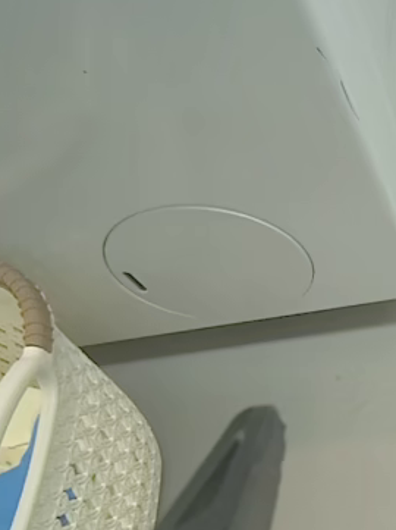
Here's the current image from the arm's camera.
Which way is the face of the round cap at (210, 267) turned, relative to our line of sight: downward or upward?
Down
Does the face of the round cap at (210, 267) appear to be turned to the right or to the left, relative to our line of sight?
Left
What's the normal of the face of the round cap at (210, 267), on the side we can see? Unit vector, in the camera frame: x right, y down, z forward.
(-0.13, 0.84, -0.53)
